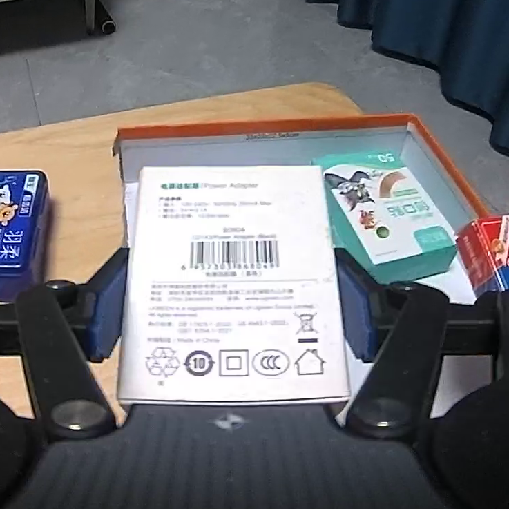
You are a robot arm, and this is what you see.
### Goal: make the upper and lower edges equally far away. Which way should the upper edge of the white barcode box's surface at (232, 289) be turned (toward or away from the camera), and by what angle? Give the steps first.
Normal (right, down, forward): x=0.02, y=-0.52, z=-0.85
Result: turn it toward the camera by 28 degrees

